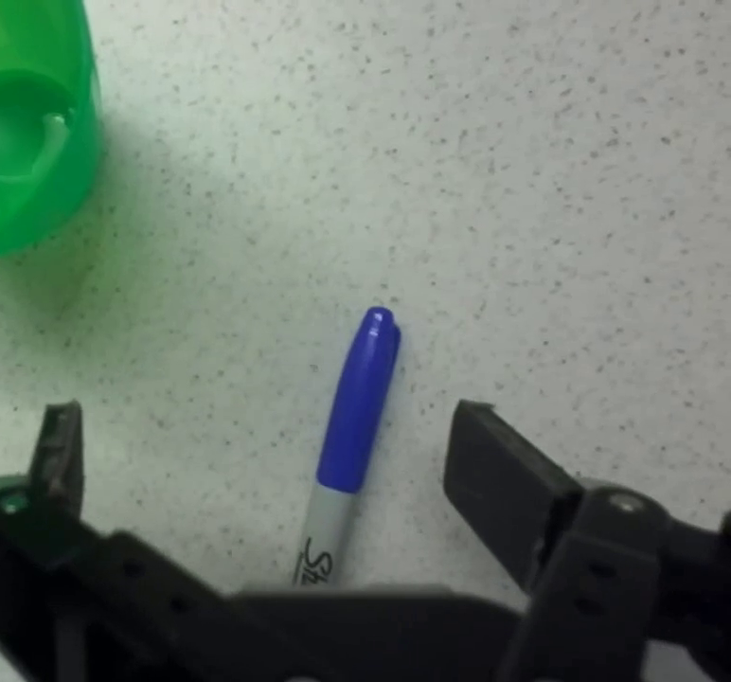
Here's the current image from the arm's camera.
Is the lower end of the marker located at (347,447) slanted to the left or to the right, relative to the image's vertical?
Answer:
left
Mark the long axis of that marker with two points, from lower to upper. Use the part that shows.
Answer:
(309,589) and (385,308)
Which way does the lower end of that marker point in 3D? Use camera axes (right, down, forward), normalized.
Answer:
[-0.25, 0.97, 0.05]
